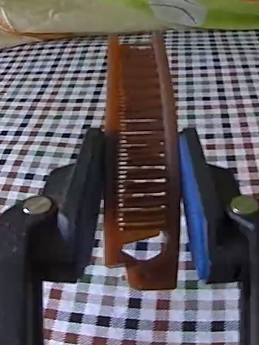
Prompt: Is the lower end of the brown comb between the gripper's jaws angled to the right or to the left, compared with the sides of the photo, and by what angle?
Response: 0 deg

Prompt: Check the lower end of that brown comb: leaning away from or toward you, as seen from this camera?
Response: toward

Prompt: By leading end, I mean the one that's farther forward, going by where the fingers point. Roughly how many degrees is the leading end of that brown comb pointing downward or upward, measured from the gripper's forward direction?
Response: up by 38 deg

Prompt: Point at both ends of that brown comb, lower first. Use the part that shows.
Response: (139, 290) and (140, 34)

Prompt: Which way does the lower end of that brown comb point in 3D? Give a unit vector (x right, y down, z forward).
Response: (-0.02, 0.96, -0.29)

